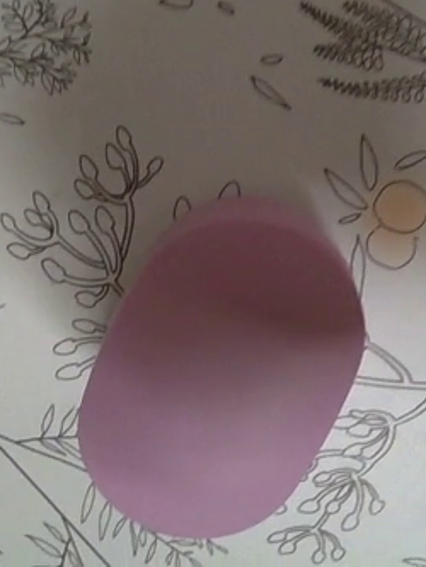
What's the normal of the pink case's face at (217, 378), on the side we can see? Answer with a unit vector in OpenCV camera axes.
[-0.01, 0.36, -0.93]

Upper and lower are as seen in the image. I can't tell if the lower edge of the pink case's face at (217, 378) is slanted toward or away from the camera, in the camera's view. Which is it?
away

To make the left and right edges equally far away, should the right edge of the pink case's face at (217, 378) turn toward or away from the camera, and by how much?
0 deg

